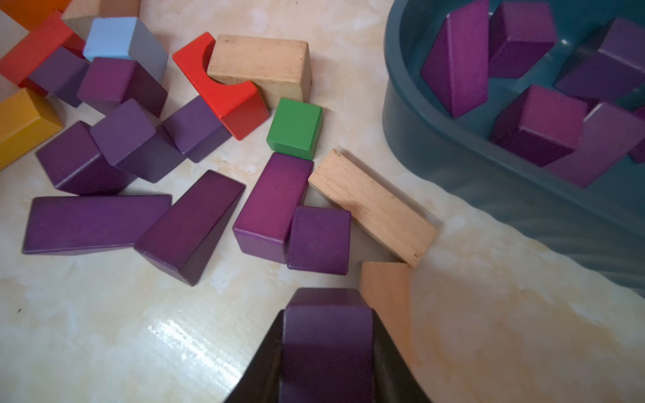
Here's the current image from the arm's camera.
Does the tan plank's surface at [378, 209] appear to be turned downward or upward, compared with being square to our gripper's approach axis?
up
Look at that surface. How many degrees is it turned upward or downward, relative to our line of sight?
12° up
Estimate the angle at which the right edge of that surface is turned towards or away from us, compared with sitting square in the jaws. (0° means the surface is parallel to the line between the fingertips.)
2° towards
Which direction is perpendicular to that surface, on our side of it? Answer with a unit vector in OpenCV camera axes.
[-0.05, -0.24, -0.97]
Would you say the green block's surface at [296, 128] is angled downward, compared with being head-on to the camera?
no
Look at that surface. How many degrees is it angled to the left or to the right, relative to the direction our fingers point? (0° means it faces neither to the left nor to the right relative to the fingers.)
3° left
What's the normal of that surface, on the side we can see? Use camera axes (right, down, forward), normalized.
[-0.05, -0.22, -0.97]
